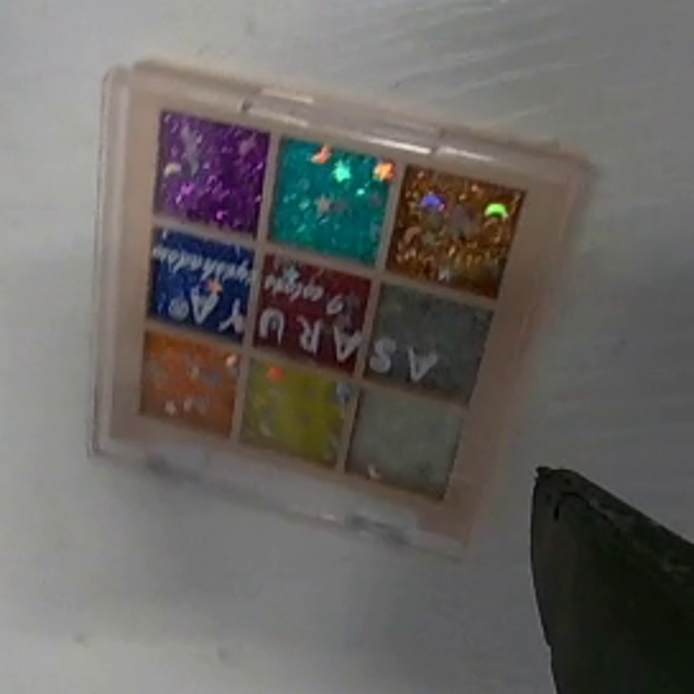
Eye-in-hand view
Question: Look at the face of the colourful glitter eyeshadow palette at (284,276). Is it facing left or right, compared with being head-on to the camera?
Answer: left

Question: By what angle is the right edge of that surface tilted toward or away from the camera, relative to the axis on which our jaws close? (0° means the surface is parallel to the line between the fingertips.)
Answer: toward by 16°

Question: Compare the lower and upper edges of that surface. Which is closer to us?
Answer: upper

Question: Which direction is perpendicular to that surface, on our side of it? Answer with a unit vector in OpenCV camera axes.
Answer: (-0.24, 0.43, -0.87)

